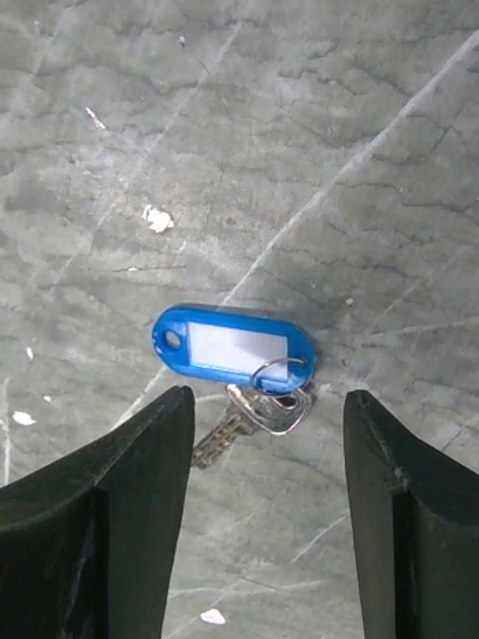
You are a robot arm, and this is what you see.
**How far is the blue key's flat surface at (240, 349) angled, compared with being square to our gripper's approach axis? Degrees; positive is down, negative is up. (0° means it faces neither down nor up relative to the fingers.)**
-26

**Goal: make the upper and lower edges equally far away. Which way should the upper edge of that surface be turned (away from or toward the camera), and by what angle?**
Turn it 27° away from the camera

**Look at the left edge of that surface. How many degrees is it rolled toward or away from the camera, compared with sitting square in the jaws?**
9° away

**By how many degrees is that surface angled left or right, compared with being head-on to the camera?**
15° left

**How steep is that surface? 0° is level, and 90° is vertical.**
4°

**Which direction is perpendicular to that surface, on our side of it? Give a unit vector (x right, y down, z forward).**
[-0.24, 0.39, -0.89]

